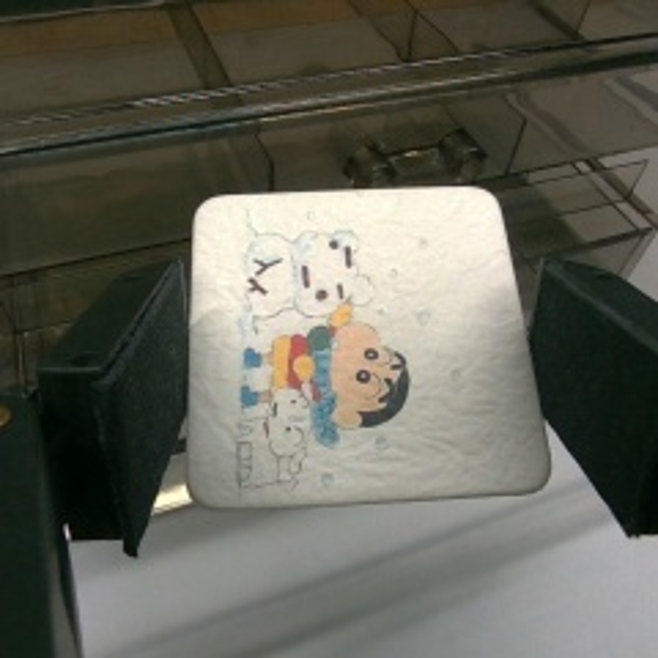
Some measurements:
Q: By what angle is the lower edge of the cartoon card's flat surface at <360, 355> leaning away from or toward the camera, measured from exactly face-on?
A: 18 degrees toward.
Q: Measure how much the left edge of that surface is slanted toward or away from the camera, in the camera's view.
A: 5 degrees toward.
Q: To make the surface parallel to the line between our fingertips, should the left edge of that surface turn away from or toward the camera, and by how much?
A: Turn it 1 degree away from the camera.
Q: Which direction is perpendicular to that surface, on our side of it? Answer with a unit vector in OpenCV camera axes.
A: (0.03, -0.34, -0.94)
